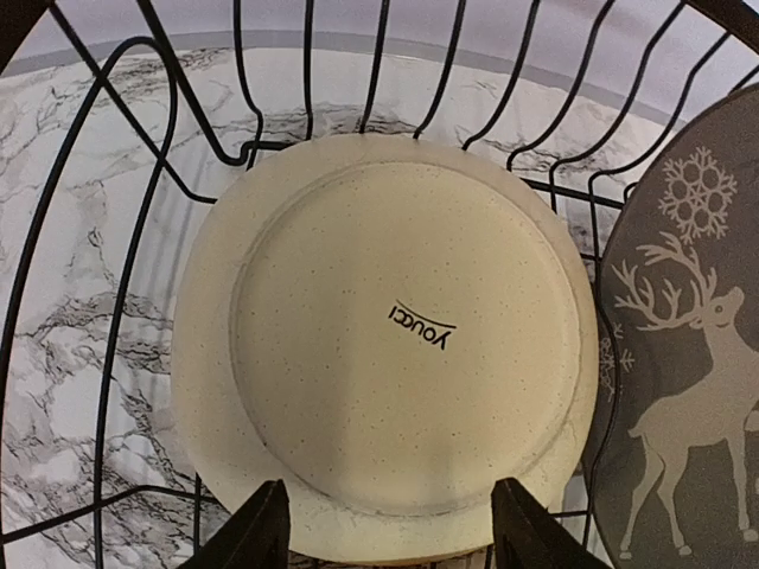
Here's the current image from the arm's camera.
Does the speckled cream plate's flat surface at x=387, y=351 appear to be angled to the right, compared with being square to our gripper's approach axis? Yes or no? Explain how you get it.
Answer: Normal (right, down, forward): (0.08, -0.26, -0.96)
Fingers: (0.02, -0.39, 0.92)
Result: yes
